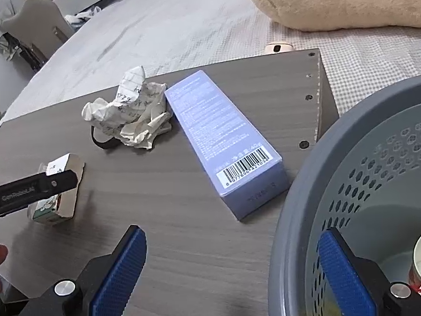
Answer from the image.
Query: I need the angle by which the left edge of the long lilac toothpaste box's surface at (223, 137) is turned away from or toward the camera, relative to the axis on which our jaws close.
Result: 20° away
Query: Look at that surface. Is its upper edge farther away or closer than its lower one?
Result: farther away
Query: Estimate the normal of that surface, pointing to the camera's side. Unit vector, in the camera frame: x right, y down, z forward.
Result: (-0.39, -0.61, -0.69)
